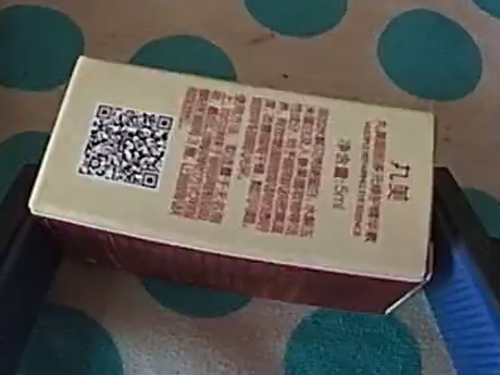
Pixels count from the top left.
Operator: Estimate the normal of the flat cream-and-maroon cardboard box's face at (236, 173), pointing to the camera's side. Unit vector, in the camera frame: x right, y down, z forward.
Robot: x=0.06, y=-0.29, z=-0.95
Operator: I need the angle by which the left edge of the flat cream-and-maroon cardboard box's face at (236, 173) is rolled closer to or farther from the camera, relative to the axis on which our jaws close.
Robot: closer by 2°
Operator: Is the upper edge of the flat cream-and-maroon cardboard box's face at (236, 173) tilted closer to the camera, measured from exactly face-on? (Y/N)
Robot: N
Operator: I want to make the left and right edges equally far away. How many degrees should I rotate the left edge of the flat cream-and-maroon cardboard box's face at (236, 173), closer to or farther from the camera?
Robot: turn it farther from the camera by 3°
